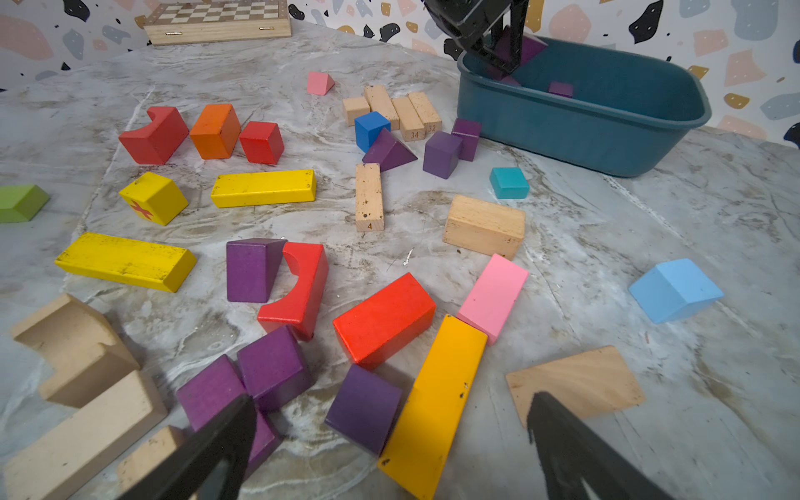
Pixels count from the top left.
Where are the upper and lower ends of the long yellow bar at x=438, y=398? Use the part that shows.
x=467, y=324 and x=403, y=487
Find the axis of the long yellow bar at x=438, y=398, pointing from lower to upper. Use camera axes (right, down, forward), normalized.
x=0.48, y=-0.69, z=0.55
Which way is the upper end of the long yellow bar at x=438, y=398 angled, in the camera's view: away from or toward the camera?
away from the camera
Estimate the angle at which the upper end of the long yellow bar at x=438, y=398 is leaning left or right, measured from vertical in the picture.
right by 22°
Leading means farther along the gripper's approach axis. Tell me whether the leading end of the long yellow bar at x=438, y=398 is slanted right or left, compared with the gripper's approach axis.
right
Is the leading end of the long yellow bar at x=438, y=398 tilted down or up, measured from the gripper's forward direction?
up
